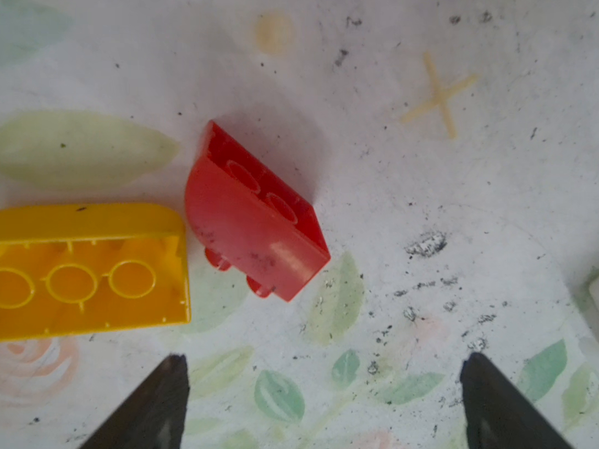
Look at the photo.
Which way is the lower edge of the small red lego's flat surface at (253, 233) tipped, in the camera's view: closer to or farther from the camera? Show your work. Normal (right, down, forward): (0.13, 0.52, -0.84)
Result: Farther.
